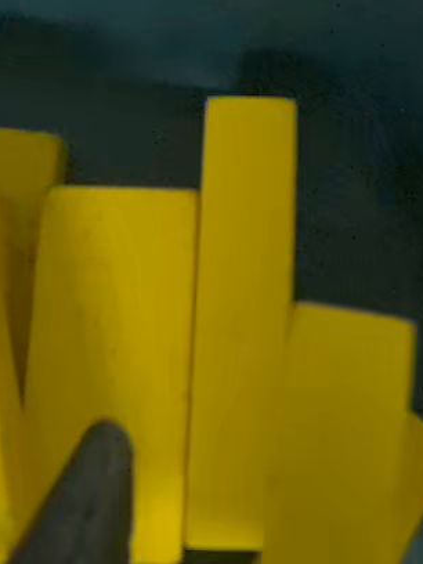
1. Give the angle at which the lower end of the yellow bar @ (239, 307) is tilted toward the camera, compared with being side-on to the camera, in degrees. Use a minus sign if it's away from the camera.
-4
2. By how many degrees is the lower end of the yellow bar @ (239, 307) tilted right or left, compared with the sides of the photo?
Left by 5°
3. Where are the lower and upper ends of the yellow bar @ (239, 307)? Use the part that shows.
(220, 549) and (255, 97)
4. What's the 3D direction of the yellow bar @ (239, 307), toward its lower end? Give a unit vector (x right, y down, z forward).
x=-0.08, y=1.00, z=0.05
